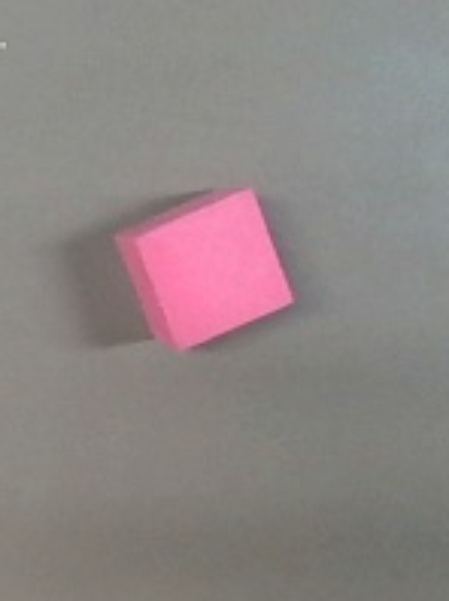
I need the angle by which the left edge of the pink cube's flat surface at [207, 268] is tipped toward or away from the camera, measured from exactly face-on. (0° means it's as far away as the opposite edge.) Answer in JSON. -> {"direction": "toward", "degrees": 10}
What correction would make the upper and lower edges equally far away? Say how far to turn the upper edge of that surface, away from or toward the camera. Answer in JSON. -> {"turn": "away", "degrees": 2}
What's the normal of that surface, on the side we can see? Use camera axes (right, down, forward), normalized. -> [0.19, 0.06, -0.98]
